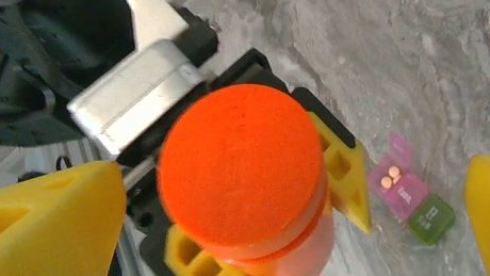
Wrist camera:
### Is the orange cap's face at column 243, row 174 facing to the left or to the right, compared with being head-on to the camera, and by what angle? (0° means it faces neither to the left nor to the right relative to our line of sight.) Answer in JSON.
{"direction": "left", "degrees": 9}

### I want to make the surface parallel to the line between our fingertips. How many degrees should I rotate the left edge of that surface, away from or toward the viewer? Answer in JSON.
{"turn": "toward", "degrees": 2}

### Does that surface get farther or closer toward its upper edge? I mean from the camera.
farther

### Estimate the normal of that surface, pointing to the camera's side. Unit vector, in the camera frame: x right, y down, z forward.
x=-0.14, y=-0.35, z=-0.93

